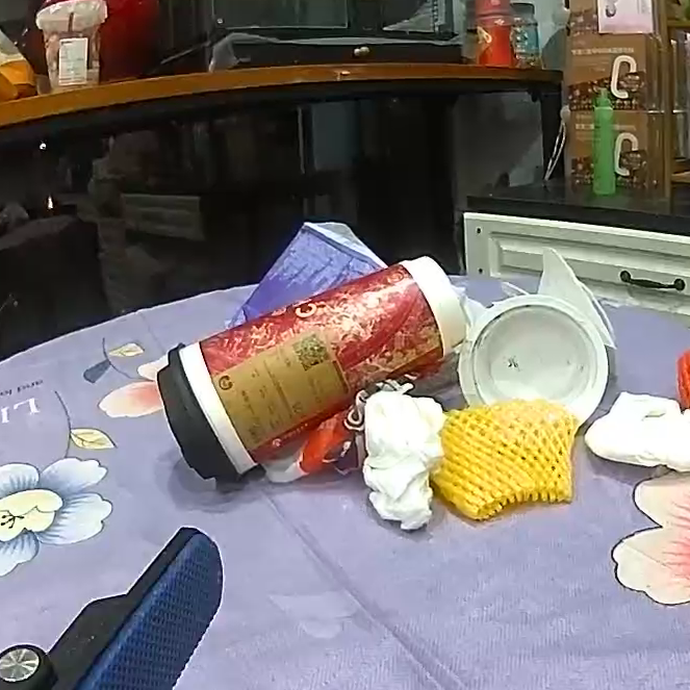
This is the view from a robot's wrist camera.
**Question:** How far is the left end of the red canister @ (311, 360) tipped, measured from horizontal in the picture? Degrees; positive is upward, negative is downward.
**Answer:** -28

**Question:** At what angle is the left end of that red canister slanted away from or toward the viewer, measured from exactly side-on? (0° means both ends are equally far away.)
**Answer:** 8 deg toward the viewer

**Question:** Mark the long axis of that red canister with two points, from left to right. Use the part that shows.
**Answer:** (172, 435) and (453, 287)

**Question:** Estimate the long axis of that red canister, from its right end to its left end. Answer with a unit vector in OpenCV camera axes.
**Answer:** x=-0.87, y=0.45, z=-0.18

